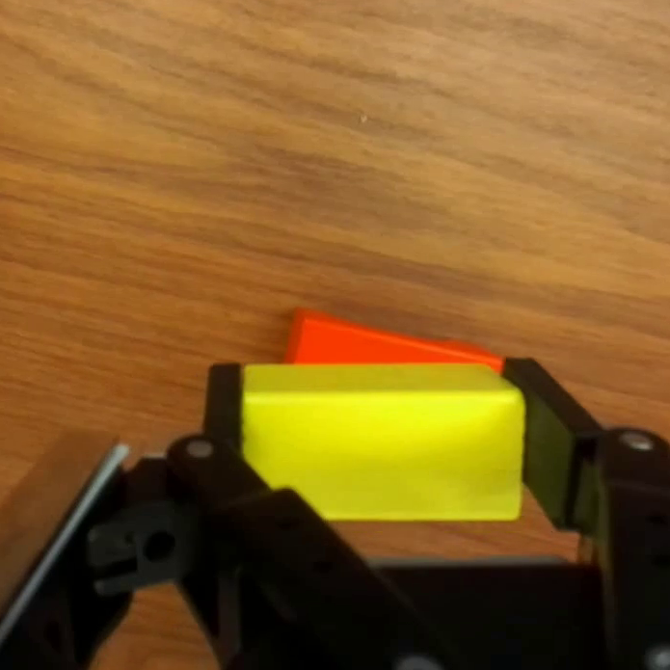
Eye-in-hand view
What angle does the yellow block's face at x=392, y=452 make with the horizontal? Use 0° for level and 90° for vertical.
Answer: 6 degrees
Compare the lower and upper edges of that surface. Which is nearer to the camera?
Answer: upper
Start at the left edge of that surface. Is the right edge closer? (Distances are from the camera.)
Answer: no
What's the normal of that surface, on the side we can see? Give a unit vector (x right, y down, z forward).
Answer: [0.09, 0.24, -0.97]
